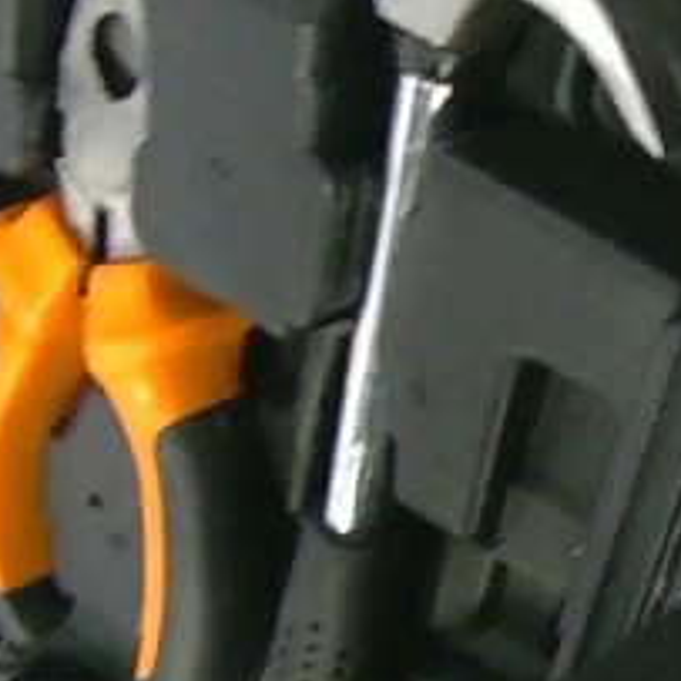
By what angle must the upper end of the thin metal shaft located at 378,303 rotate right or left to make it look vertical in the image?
Turn it 9° left
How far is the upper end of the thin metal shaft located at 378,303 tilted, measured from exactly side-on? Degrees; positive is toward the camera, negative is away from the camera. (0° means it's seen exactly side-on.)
32
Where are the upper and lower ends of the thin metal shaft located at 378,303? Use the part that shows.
415,72 and 343,538
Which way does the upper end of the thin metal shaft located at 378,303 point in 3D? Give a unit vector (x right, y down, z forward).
(0.11, -0.84, -0.54)
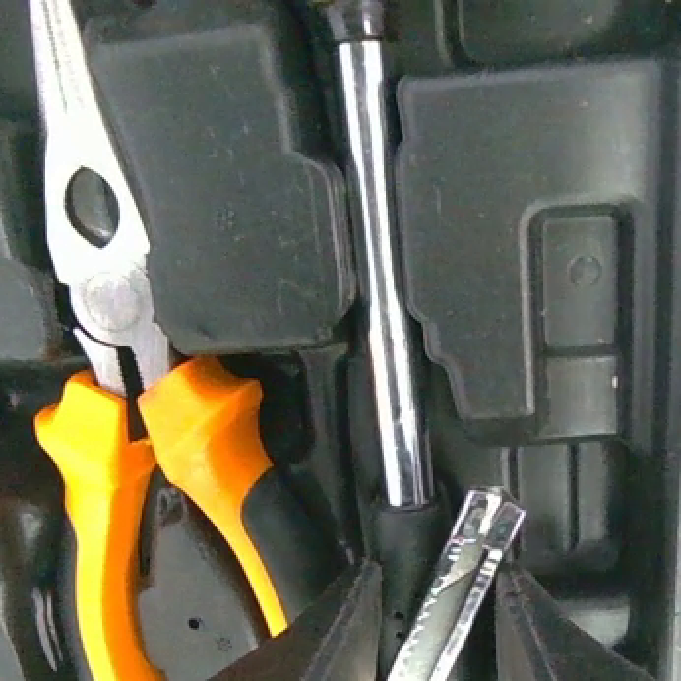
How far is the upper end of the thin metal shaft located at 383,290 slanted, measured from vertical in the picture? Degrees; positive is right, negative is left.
-7
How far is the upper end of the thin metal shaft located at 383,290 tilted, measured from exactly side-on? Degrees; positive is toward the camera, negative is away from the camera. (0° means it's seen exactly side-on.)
12
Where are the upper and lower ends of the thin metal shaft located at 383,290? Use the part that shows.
354,40 and 409,508
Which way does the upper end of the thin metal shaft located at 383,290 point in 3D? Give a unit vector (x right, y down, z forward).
(-0.13, -0.96, -0.25)
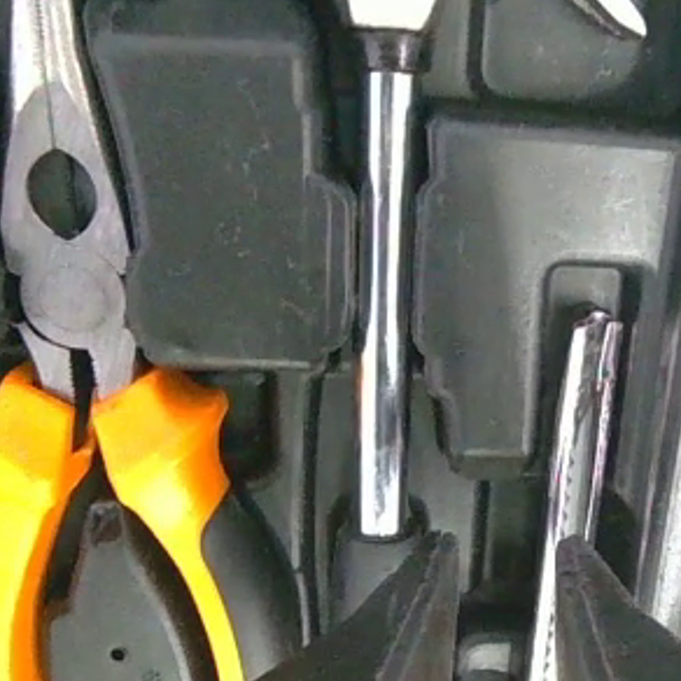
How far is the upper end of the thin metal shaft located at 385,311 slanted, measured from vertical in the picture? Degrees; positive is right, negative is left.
1
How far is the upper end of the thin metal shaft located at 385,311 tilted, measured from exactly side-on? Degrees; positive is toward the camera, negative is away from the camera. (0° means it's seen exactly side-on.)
20
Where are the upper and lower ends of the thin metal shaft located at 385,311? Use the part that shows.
388,70 and 382,537
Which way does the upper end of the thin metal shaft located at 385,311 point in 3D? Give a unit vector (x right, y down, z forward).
(0.00, -0.94, -0.35)
